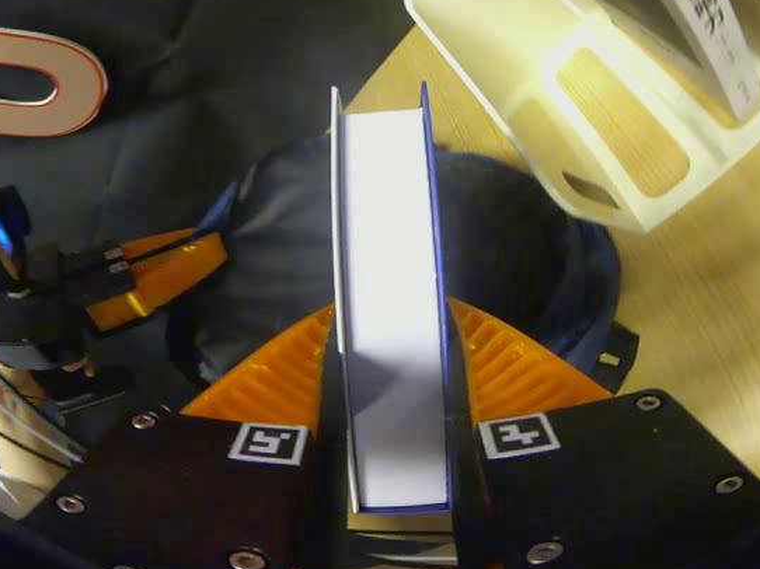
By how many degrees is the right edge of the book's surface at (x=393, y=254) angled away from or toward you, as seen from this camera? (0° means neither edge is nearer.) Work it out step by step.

Normal (right, down, forward): x=-0.17, y=0.02, z=-0.99
Result: toward by 8 deg

